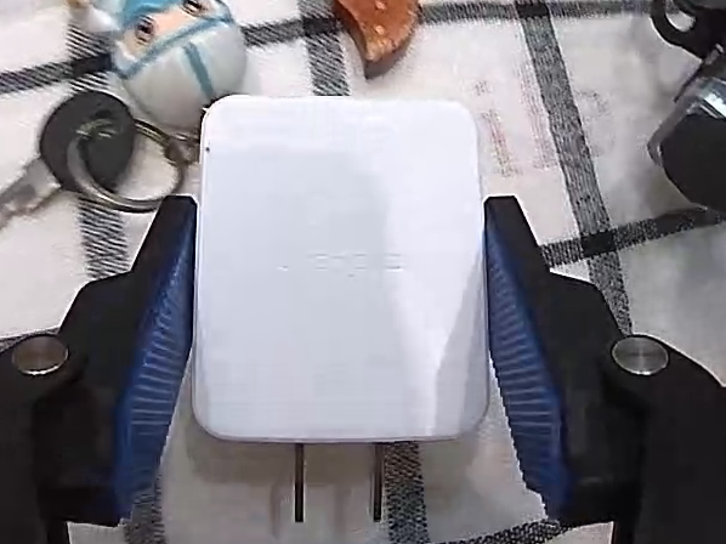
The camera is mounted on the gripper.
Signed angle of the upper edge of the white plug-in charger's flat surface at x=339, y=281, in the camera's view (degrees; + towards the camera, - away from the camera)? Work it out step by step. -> Normal (right, down, forward): [0.11, -0.08, -0.99]
Result: -4
